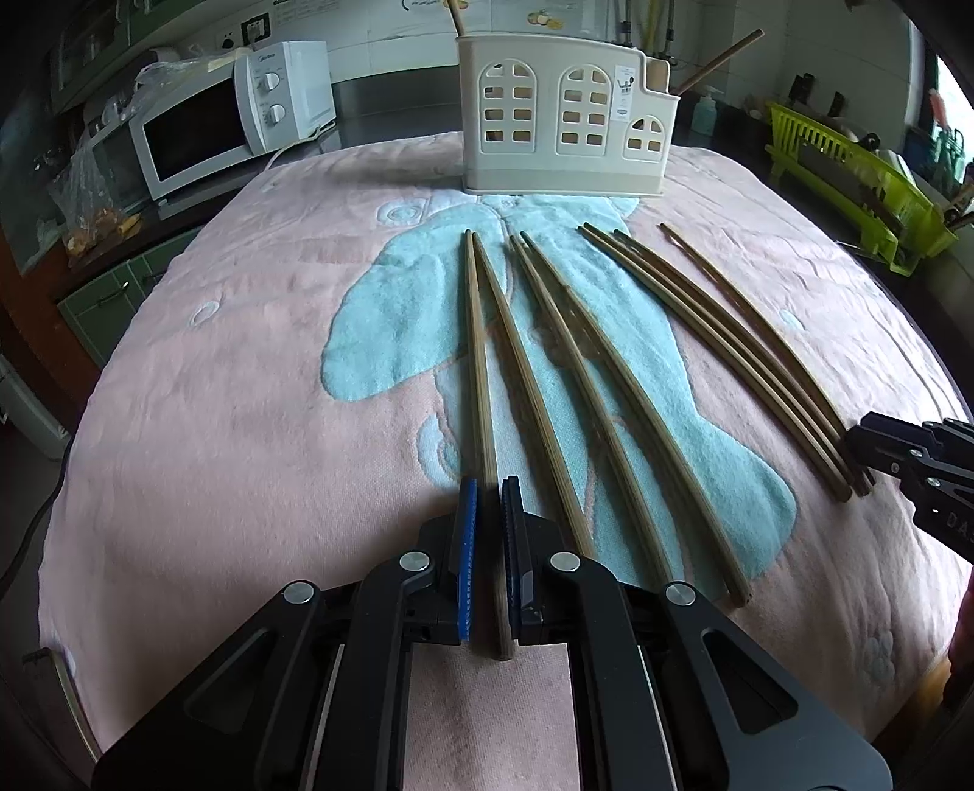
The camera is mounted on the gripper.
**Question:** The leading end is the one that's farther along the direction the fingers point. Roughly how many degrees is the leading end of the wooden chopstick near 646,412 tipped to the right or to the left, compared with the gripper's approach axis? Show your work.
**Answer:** Ends: upper 521,232; lower 744,605
Axis, lower to upper (right, down, forward): x=-0.28, y=-0.76, z=0.58
Fingers: x=0.00, y=-0.27, z=0.96
Result: 20° left

